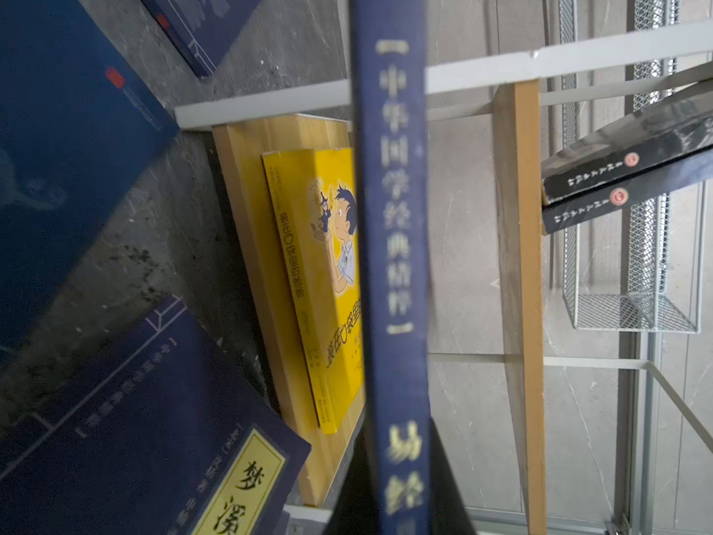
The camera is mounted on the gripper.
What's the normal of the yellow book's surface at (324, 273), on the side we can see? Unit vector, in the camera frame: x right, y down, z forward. [0.92, -0.04, -0.38]
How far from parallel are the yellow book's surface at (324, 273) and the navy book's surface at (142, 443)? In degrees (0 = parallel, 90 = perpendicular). 15°
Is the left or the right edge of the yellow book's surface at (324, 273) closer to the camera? the left edge
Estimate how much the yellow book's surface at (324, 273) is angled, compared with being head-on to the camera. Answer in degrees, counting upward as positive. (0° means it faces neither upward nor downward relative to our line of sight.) 4
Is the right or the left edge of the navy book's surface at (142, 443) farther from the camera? the right edge
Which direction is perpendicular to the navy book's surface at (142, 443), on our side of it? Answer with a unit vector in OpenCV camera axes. [0.83, -0.26, -0.49]
